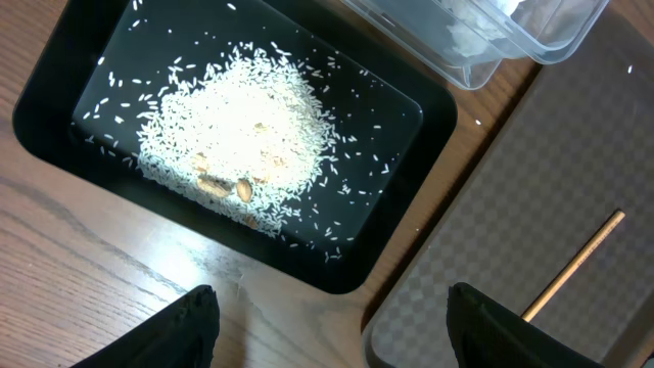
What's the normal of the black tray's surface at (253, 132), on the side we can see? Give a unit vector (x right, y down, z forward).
x=0.16, y=0.16, z=-0.97

